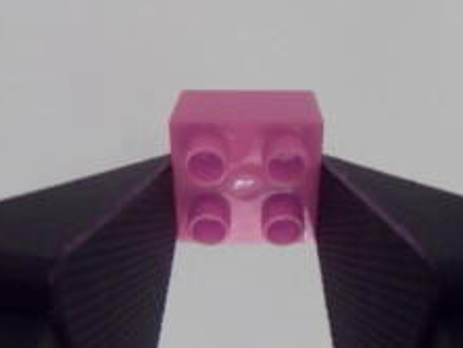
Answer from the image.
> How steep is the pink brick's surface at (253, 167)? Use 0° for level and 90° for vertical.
24°
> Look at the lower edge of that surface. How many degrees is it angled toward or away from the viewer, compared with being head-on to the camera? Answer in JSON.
{"direction": "away", "degrees": 23}
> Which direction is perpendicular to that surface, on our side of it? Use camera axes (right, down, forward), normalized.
[-0.03, 0.40, -0.92]
